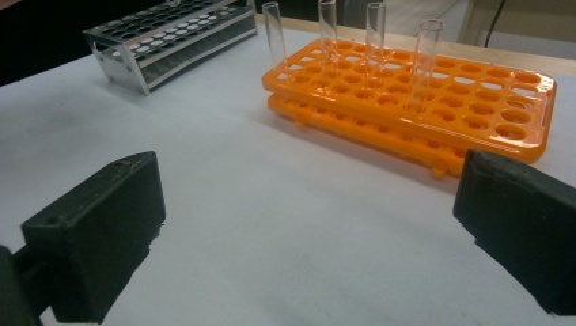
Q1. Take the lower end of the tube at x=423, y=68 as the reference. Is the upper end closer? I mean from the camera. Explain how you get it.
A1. Ends: upper x=433, y=19; lower x=414, y=112
Axis, lower to upper (right, down, forward): [-0.14, -0.69, -0.71]
Result: yep

